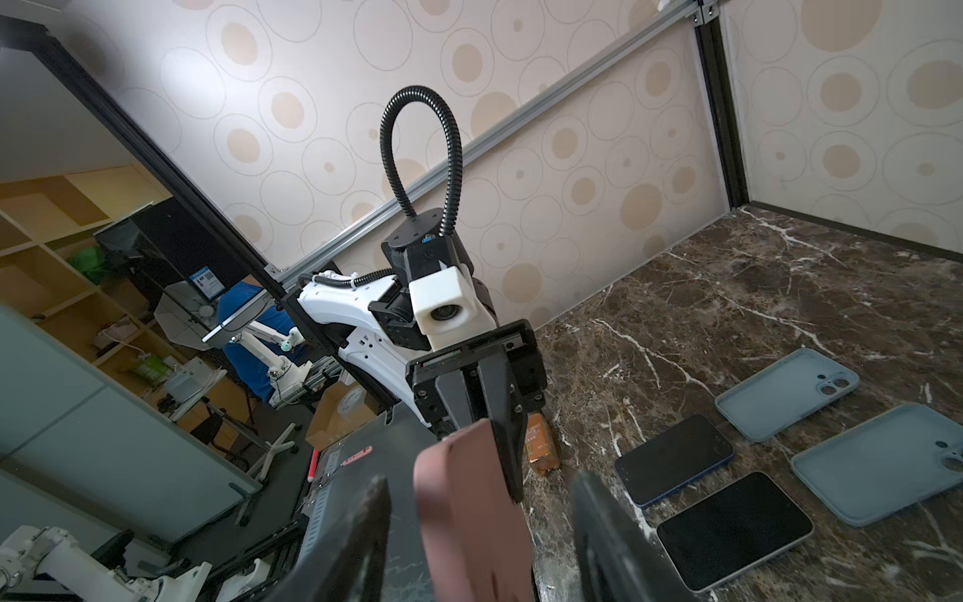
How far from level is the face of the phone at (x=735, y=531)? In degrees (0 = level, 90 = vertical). 4°.
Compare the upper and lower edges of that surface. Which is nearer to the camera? The lower edge.
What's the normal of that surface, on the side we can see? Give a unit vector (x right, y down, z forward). [-0.53, -0.74, -0.41]
